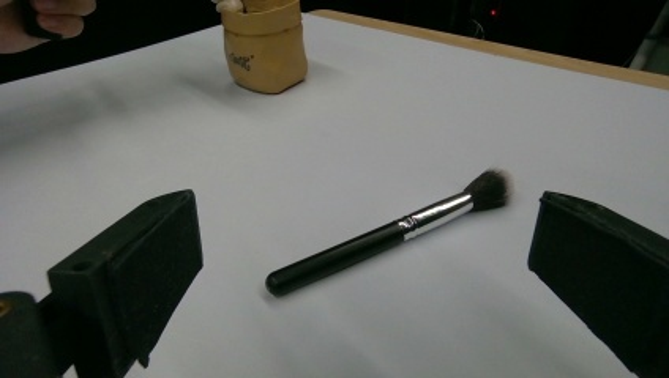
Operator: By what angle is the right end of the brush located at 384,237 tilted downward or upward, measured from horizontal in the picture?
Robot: 23° up
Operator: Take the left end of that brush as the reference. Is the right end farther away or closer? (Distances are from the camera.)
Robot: farther away
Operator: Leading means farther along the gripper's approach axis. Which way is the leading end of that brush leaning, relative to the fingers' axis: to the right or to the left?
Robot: right
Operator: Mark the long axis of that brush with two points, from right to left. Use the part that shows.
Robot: 509,184 and 266,287
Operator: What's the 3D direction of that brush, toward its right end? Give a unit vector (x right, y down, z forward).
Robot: x=0.91, y=-0.34, z=0.25
